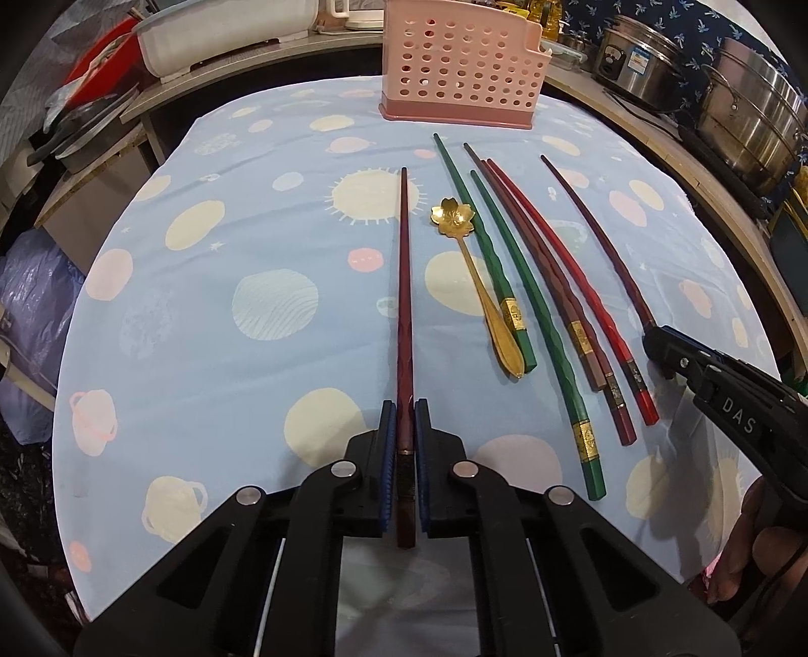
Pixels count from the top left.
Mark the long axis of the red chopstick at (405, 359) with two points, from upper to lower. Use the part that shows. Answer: (404, 168) and (406, 548)
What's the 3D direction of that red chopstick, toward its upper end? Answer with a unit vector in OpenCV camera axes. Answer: [0.00, -0.85, 0.53]
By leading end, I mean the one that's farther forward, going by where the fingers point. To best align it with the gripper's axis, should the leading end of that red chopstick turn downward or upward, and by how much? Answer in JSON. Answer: {"turn": "down", "degrees": 42}
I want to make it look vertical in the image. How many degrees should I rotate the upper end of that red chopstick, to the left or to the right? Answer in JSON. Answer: {"turn": "none", "degrees": 0}
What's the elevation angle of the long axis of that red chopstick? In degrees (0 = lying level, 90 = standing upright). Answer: 2°.
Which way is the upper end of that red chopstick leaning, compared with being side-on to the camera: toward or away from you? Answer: Away.
